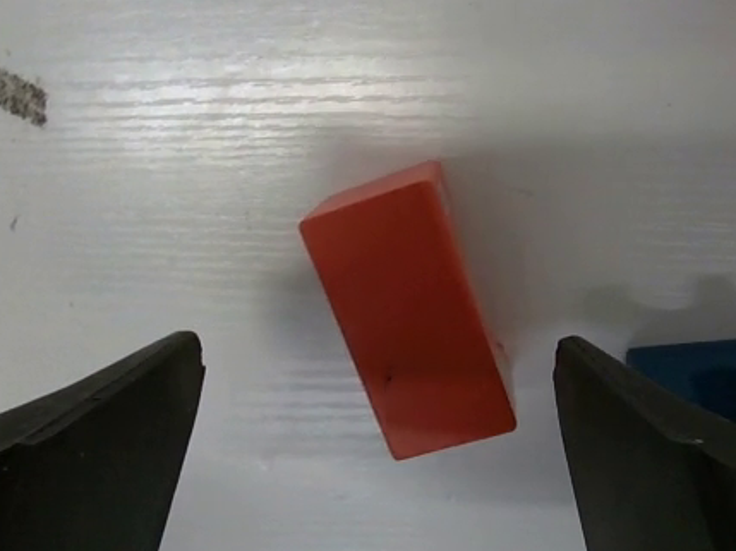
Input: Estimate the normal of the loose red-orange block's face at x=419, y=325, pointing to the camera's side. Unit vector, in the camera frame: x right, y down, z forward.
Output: [-0.20, 0.29, -0.94]
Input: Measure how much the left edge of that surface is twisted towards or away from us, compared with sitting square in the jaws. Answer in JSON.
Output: {"direction": "away", "degrees": 9}
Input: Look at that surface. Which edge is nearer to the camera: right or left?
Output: right
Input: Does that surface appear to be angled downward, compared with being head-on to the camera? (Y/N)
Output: Y
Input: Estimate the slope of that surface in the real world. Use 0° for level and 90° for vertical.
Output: 2°
